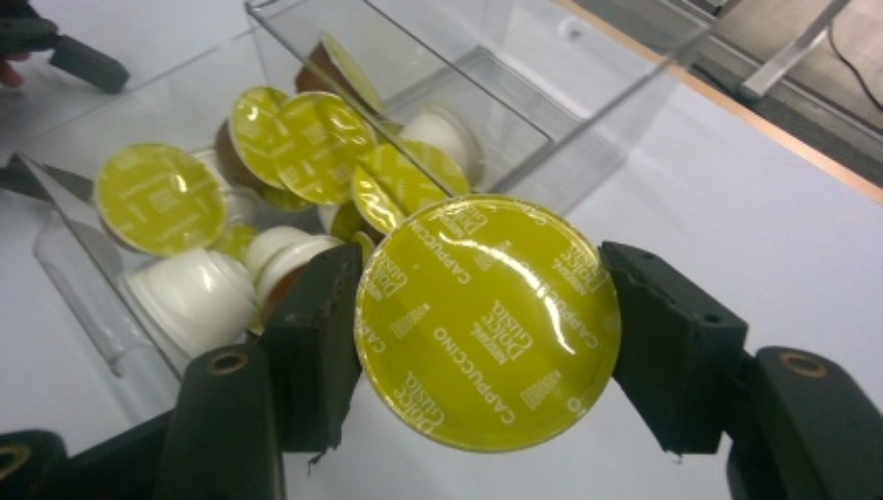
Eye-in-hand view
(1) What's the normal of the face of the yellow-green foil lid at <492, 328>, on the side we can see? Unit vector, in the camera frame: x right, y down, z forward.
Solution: [0.01, -0.27, -0.96]
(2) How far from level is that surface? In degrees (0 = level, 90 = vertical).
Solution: 14 degrees
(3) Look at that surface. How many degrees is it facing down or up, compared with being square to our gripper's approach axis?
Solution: up by 34 degrees
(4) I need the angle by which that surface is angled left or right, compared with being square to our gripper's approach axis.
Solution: 0 degrees
